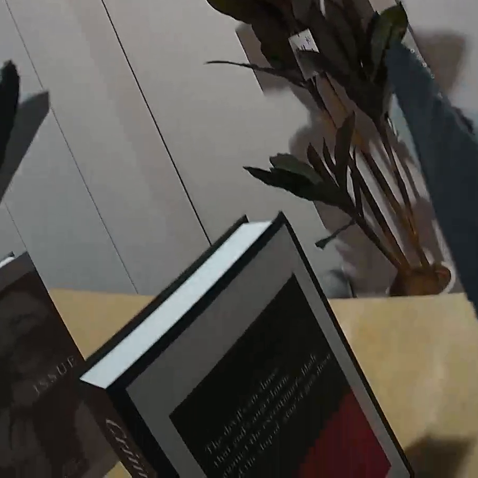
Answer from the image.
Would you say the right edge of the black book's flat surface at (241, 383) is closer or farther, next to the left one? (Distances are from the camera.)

Farther

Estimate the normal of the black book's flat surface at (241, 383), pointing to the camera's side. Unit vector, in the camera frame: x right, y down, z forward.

(0.70, -0.04, -0.72)

